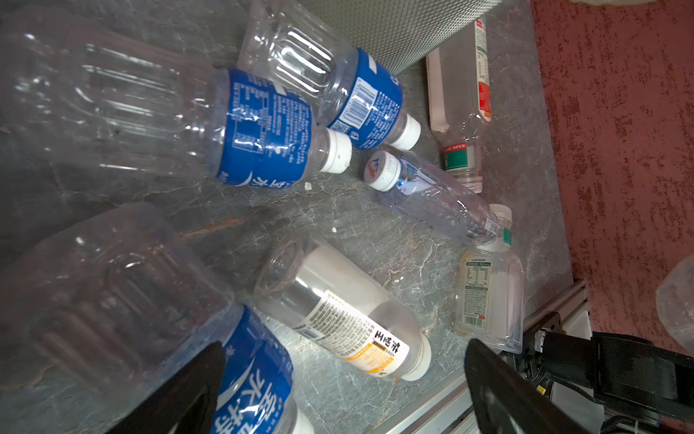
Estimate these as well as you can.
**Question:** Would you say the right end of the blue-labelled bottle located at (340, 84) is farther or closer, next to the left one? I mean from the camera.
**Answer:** Farther

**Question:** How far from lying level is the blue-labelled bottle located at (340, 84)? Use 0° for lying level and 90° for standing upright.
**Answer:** 2 degrees

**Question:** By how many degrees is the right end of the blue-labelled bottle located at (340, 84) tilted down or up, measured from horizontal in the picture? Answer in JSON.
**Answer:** {"direction": "down", "degrees": 38}

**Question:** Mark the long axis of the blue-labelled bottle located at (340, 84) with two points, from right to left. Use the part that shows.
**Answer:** (415, 143) and (249, 12)

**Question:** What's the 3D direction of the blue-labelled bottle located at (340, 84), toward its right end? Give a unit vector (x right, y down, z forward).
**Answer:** x=0.78, y=0.33, z=0.53

